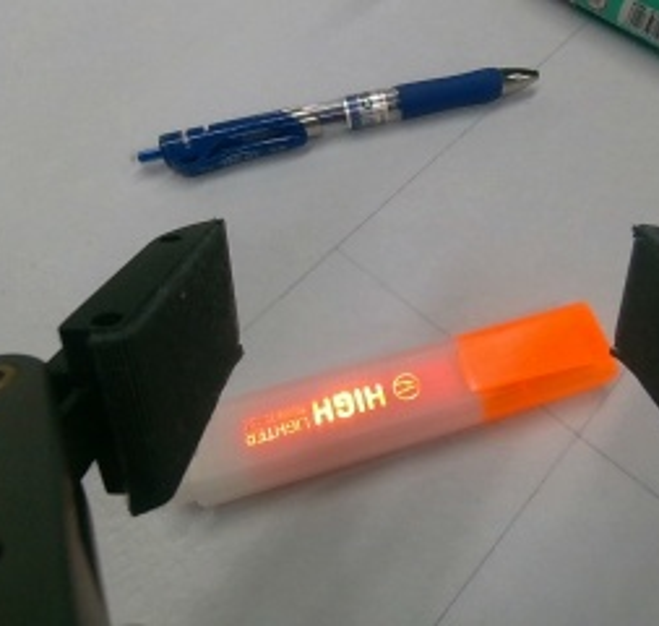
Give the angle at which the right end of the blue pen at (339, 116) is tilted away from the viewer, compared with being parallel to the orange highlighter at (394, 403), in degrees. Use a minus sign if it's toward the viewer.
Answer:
0
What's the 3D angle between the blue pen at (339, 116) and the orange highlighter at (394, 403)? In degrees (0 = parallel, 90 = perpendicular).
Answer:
1 degree
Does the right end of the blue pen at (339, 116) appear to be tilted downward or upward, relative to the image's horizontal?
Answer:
up
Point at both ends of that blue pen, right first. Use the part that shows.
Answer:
(537, 72) and (139, 161)
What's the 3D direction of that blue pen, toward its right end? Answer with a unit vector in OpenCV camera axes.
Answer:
(0.97, -0.25, 0.00)
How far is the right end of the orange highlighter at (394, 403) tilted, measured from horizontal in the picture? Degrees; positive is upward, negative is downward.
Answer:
17
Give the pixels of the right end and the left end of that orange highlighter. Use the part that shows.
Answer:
(606, 340) and (176, 468)
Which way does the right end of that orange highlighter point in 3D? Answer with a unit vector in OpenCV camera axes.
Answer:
(0.96, -0.27, -0.02)
